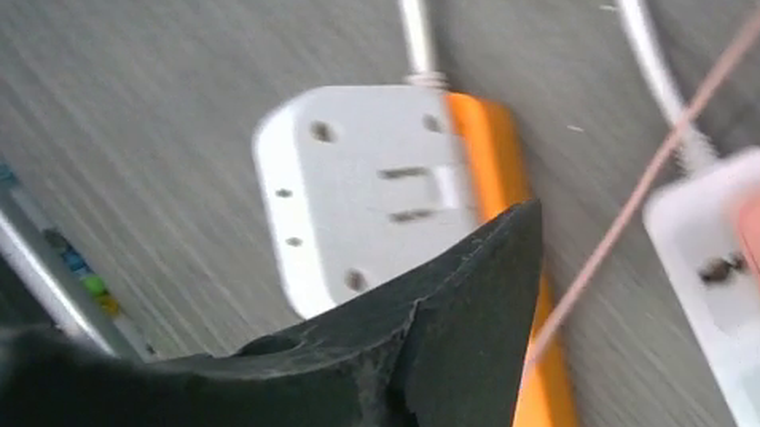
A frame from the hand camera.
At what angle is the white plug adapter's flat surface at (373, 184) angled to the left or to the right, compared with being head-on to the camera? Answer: To the right by 36 degrees
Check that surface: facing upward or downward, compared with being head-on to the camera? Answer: Upward
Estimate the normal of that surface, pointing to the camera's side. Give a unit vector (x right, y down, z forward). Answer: x=0.58, y=-0.18, z=-0.80
